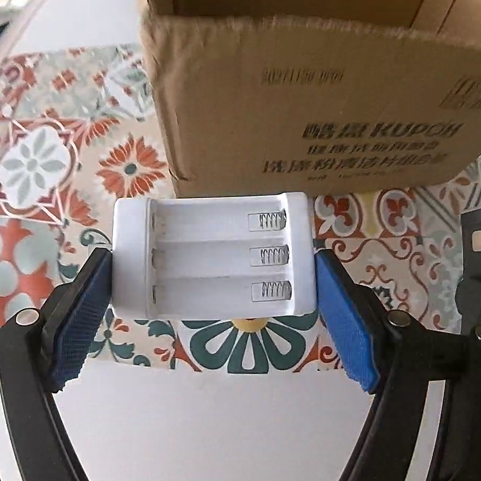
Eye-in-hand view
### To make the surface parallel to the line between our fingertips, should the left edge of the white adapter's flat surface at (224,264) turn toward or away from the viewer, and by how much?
Turn it toward the viewer by 4°

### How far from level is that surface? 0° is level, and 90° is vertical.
9°

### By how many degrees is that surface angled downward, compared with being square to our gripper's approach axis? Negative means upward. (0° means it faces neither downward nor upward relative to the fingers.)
-36

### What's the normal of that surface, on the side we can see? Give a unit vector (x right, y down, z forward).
[0.03, -0.14, -0.99]

